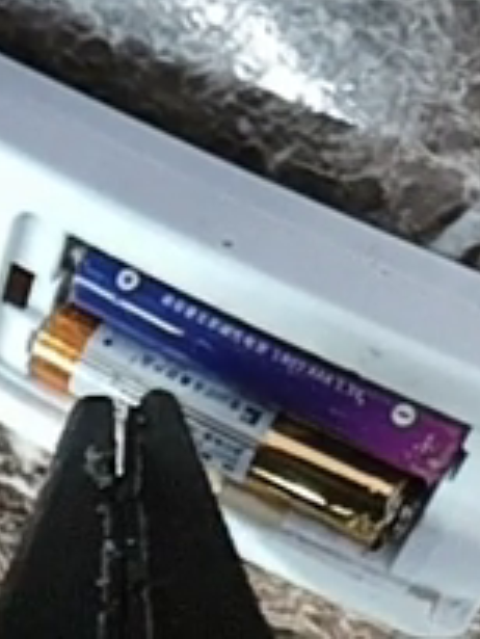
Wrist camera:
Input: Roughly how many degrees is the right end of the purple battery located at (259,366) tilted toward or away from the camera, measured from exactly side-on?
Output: Toward by 7 degrees
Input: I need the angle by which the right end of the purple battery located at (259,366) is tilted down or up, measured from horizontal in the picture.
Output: Down by 26 degrees
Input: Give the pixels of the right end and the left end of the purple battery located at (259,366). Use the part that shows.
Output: (457,457) and (66,265)
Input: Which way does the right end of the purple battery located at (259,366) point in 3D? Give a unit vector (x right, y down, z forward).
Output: (0.88, 0.45, -0.15)
